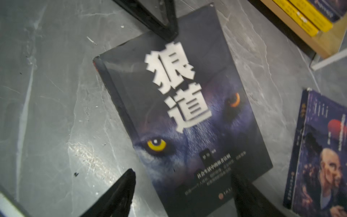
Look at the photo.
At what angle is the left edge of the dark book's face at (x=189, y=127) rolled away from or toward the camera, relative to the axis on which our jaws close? 10° toward.
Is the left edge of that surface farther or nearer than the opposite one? Nearer.
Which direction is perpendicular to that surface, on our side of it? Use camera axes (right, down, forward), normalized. (0.13, 0.03, -0.99)
